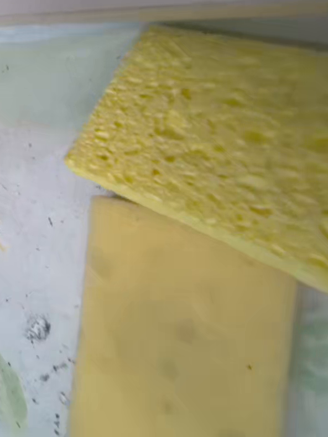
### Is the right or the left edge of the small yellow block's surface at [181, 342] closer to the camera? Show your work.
Normal (right, down, forward): x=-0.21, y=0.06, z=-0.98
Result: Right

